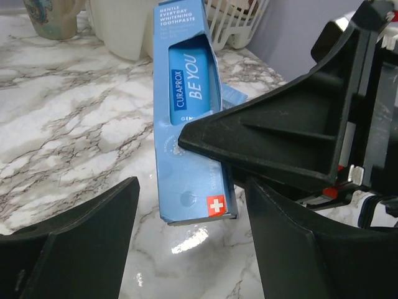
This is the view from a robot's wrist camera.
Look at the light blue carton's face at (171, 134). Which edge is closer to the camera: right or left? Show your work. Normal (right, down, forward): [-0.16, -0.33, -0.93]
Result: right
